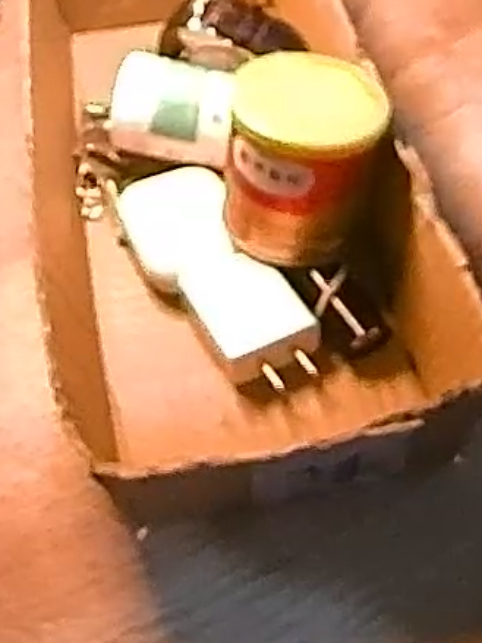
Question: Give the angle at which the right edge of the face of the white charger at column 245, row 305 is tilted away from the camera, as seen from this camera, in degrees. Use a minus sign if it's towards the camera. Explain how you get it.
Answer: Normal (right, down, forward): x=-0.10, y=-0.52, z=-0.85
Result: -6

